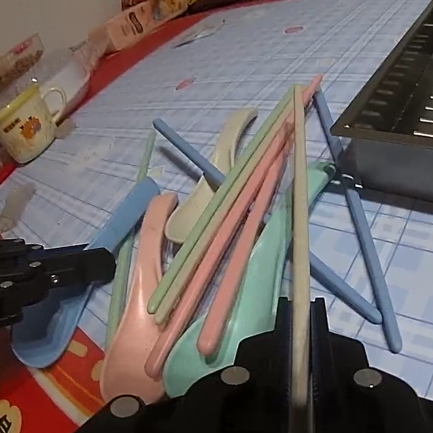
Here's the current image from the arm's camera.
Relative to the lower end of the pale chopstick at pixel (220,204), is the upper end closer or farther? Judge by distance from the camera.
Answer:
farther
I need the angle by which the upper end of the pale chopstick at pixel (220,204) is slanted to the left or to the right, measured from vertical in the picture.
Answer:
right by 32°
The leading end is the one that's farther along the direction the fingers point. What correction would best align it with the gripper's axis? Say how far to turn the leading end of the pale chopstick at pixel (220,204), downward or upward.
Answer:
turn it down by 31°
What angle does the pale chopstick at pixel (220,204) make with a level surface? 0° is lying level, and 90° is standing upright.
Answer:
5°
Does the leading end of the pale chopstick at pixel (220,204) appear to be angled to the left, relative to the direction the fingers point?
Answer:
no
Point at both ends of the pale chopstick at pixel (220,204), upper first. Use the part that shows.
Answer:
(294,92) and (152,320)
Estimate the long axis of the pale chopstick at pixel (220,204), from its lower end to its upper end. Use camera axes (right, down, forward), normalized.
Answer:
x=0.42, y=-0.69, z=0.59
